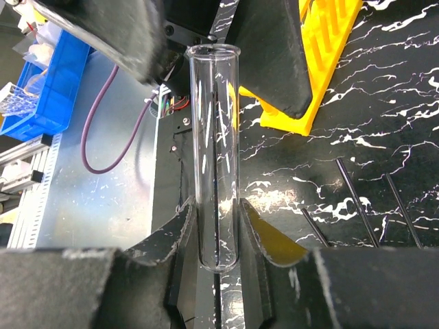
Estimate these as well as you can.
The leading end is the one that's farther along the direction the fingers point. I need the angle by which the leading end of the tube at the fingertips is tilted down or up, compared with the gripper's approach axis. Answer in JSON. {"direction": "up", "degrees": 56}
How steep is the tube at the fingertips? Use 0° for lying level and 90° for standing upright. 34 degrees.
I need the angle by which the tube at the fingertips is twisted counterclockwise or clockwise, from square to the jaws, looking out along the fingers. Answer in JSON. {"direction": "counterclockwise", "degrees": 1}
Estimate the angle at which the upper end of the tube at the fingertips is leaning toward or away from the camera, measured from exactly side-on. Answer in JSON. {"direction": "toward", "degrees": 17}
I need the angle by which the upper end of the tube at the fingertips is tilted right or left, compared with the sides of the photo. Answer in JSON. {"direction": "left", "degrees": 2}
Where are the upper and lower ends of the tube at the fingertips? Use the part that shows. x=212, y=44 and x=219, y=273
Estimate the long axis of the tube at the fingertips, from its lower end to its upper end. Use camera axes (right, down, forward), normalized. [-0.03, -0.97, -0.26]
